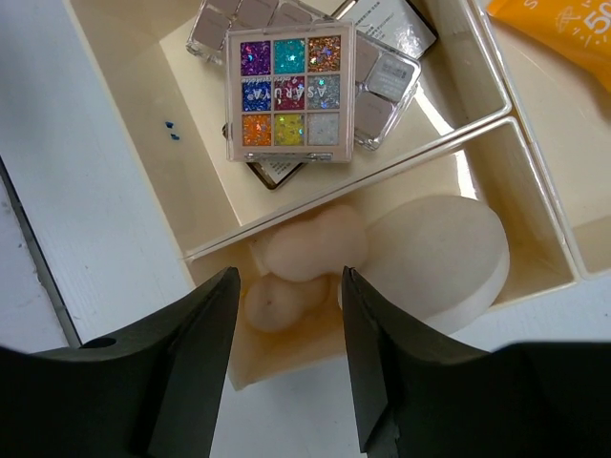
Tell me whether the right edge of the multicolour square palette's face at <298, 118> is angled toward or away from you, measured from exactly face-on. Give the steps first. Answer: Normal (right, down, forward): x=-0.24, y=0.17, z=-0.96
Result: Toward
